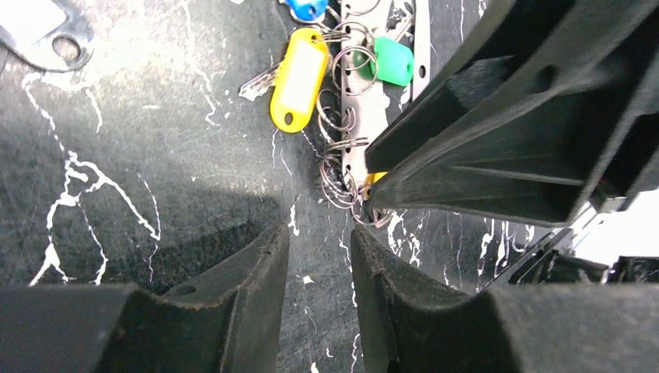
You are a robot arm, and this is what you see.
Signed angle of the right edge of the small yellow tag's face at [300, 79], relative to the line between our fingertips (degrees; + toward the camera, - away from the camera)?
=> -34
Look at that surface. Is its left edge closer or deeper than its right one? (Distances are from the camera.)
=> closer
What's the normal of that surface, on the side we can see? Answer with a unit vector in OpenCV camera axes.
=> [0.58, 0.13, -0.81]
